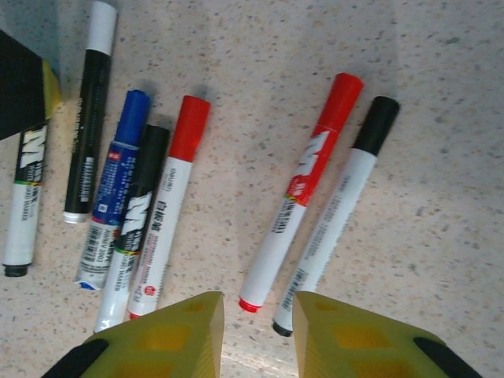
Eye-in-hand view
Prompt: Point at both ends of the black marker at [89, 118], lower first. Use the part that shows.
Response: [75, 223] and [106, 3]

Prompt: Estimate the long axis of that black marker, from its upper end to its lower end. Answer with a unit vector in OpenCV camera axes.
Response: x=-0.15, y=0.99, z=0.02

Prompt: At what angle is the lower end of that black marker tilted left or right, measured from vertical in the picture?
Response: Left by 8°.

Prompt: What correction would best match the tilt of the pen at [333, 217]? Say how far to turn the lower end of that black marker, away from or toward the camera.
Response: Turn it away from the camera by 11°.

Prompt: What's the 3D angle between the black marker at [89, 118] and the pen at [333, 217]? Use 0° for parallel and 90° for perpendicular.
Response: 17°.

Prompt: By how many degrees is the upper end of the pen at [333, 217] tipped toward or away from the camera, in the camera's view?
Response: Toward by 3°.

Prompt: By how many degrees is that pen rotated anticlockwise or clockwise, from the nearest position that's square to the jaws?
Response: Clockwise by 27°.

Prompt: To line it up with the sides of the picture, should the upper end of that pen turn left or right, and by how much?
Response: Turn it left by 26°.

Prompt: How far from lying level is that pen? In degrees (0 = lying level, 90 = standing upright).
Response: 0°.

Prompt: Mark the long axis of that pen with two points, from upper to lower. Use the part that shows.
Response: [391, 99] and [276, 332]

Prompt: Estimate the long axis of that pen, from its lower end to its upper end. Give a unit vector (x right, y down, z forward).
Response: x=0.42, y=-0.90, z=-0.07

